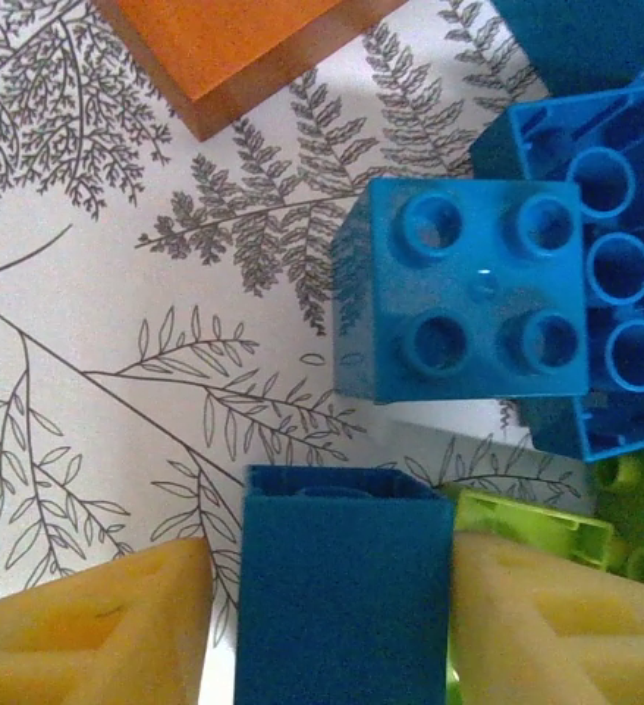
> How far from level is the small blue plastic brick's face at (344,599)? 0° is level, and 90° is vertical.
2°.
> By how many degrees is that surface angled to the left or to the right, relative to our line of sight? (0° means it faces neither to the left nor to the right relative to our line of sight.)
Right by 8°.
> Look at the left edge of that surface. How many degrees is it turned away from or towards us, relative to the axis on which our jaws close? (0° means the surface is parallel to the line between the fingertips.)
Towards by 6°.
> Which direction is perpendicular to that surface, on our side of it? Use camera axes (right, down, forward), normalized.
(0.10, -0.06, -0.99)
